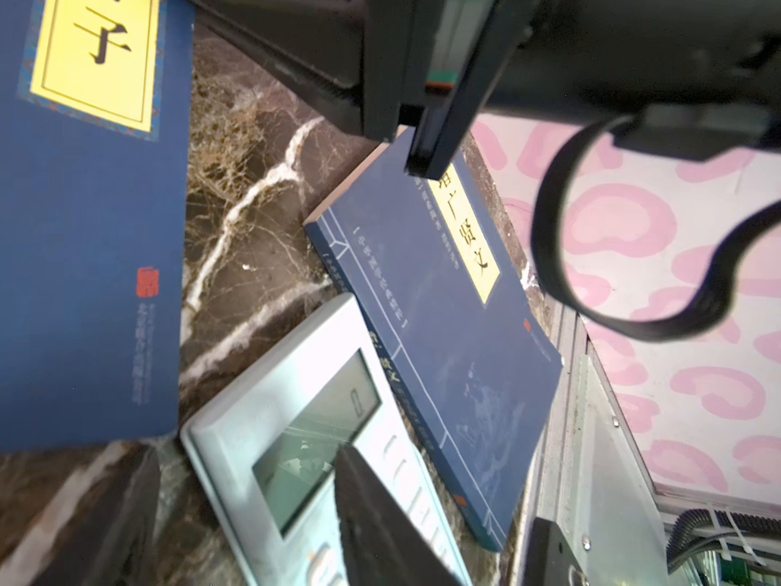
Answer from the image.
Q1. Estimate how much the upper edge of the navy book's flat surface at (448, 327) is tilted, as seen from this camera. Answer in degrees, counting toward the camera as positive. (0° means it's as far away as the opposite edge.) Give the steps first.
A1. Normal (right, down, forward): x=0.82, y=-0.09, z=-0.57
Result: -6

